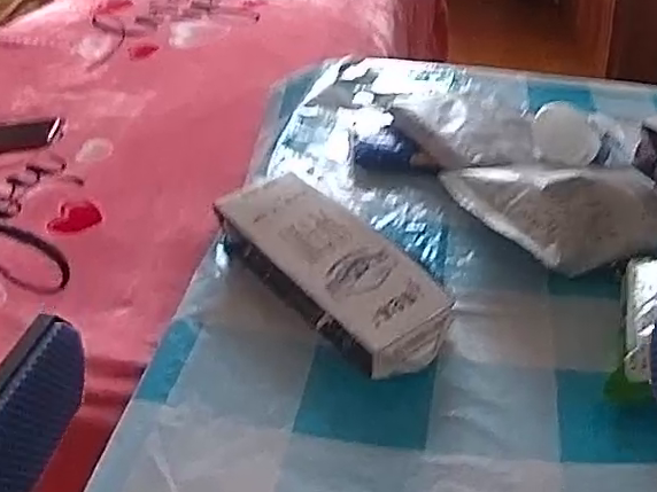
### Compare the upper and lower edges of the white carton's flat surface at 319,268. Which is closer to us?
lower

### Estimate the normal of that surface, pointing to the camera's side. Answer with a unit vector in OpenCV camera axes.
x=-0.05, y=-0.70, z=-0.72

